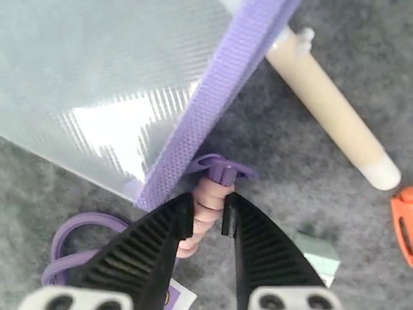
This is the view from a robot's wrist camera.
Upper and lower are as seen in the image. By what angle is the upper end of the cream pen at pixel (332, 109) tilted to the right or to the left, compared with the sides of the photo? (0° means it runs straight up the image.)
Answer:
38 deg left.
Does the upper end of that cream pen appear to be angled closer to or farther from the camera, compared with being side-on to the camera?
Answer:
Closer.
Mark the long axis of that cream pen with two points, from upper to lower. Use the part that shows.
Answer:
(275, 35) and (393, 188)
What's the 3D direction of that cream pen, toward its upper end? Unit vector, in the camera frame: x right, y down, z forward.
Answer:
(-0.66, -0.74, -0.14)
